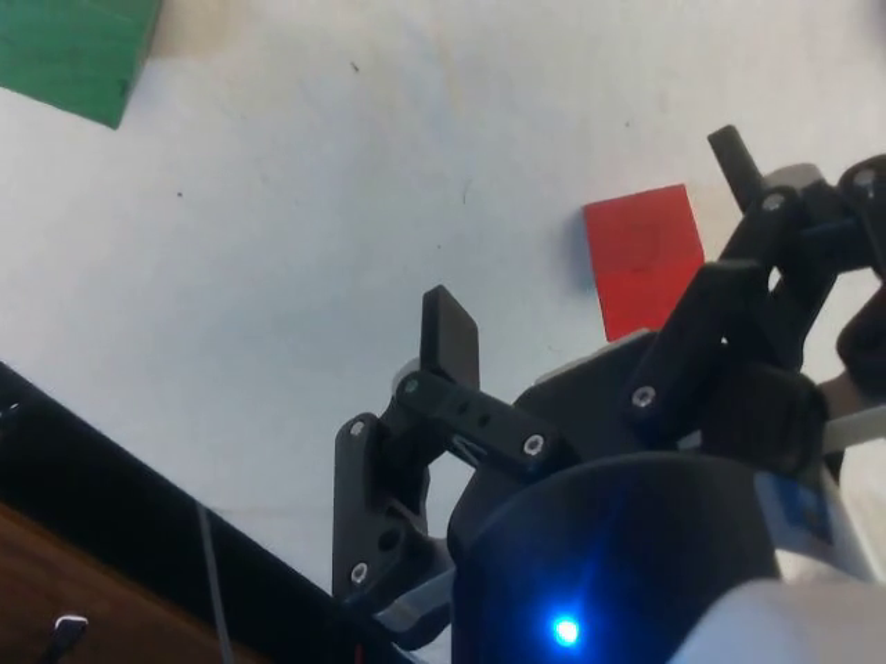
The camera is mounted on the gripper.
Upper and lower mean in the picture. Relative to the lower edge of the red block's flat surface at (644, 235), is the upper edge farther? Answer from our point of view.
Yes
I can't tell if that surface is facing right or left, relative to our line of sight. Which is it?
Left
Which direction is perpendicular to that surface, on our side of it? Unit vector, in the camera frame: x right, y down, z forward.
[-0.28, -0.62, -0.73]
